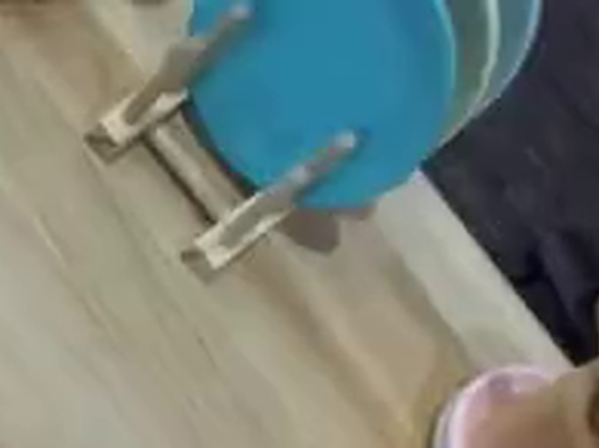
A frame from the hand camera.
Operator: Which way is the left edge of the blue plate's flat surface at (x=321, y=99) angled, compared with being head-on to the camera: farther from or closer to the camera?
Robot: Farther.
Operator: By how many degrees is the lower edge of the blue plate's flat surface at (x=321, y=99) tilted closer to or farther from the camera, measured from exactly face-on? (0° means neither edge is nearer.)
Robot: 24° farther.
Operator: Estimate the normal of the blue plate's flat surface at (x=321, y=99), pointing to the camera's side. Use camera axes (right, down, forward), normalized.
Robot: (-0.49, 0.42, -0.76)
